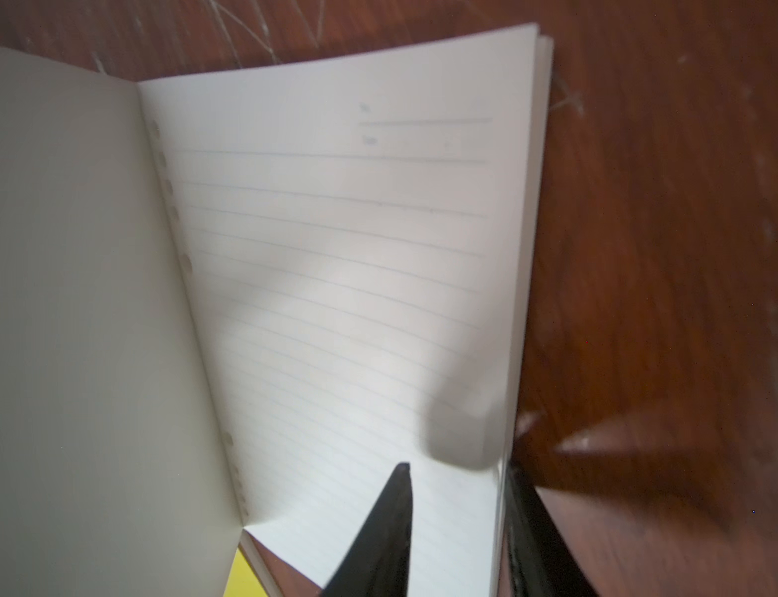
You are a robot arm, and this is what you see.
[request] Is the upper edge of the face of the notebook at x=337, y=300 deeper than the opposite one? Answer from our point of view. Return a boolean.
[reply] false
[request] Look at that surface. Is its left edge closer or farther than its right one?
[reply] farther
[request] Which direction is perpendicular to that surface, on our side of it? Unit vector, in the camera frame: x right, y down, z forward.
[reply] [-0.59, 0.31, -0.75]
